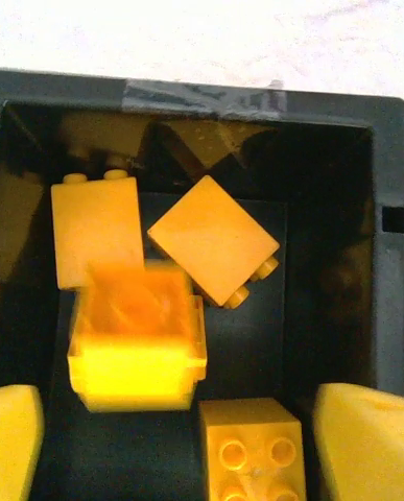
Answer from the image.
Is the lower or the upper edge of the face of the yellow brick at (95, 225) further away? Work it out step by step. Normal (right, down, forward): (0.11, -0.14, -0.98)
Result: The upper edge.
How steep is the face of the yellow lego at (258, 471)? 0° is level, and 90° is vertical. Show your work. Normal (right, down, forward): (0.07, -0.11, -0.99)
Up: (0.08, -0.15, -0.99)
Result: 2 deg.
